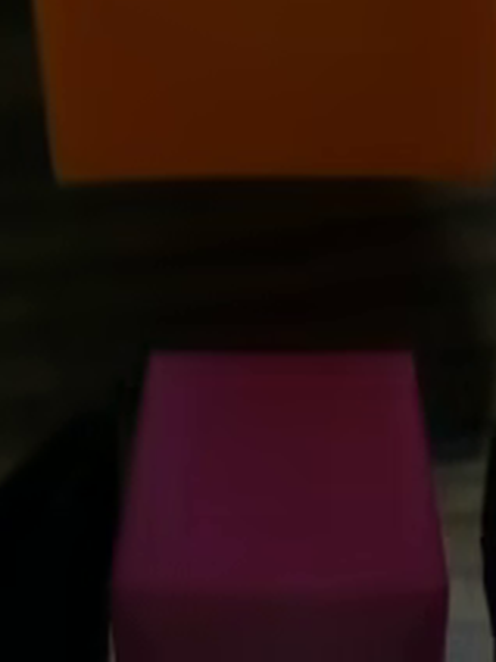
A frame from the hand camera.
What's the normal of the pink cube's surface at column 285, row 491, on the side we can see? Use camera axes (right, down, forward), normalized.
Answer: x=-0.03, y=-0.76, z=-0.65
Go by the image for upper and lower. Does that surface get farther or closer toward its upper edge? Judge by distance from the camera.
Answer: farther
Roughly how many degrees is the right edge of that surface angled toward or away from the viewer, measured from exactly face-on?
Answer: 1 degree toward
